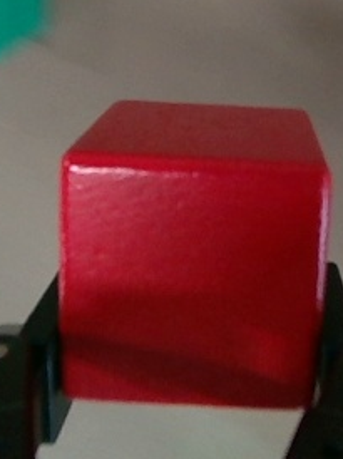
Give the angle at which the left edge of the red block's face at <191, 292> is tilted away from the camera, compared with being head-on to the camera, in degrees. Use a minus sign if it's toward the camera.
6
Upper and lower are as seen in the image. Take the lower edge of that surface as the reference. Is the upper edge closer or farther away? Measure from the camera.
Closer
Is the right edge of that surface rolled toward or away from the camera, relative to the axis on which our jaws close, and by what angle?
Toward by 2 degrees
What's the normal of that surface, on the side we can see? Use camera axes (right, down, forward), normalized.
x=-0.13, y=0.34, z=-0.93
